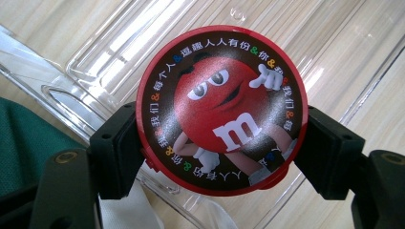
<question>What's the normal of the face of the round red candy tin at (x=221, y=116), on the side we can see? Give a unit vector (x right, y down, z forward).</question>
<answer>x=0.00, y=-0.01, z=-1.00</answer>
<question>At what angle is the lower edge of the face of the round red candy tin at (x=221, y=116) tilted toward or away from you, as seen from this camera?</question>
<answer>0 degrees</answer>
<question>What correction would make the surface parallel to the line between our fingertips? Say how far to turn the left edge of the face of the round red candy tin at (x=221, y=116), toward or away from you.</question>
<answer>0 degrees</answer>
